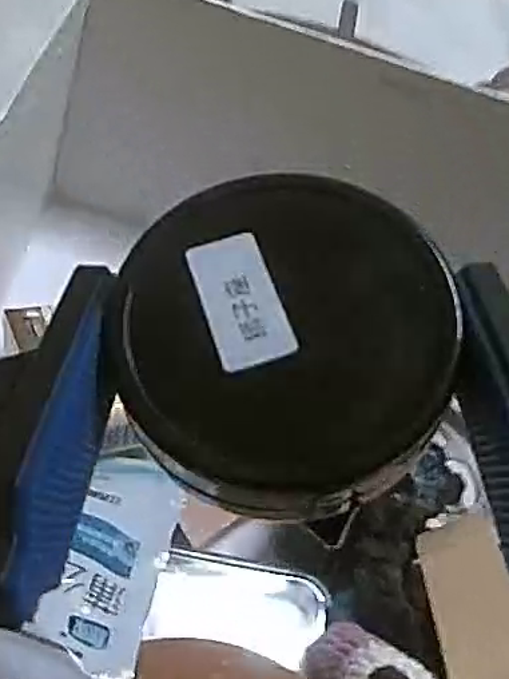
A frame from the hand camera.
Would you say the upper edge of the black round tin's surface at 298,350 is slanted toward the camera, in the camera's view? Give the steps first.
Normal (right, down, forward): (-0.09, -0.39, -0.92)
Result: no
